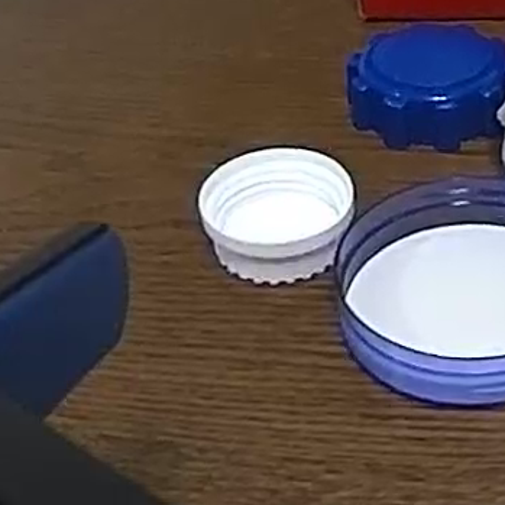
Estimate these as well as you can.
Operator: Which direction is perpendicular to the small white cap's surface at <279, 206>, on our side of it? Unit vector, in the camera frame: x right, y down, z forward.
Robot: x=-0.13, y=-0.74, z=-0.66
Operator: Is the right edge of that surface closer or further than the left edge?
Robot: closer
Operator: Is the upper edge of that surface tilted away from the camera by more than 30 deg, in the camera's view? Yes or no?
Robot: yes
